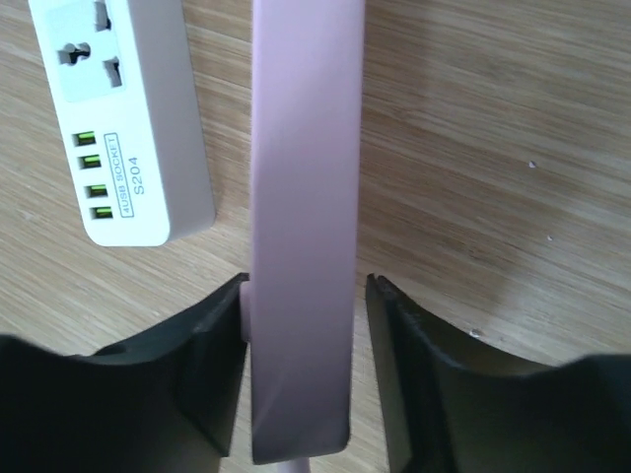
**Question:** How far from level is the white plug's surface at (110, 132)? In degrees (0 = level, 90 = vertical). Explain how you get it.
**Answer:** Normal (right, down, forward): x=-0.35, y=0.26, z=-0.90
Up: x=-0.35, y=0.26, z=-0.90
Result: 0°

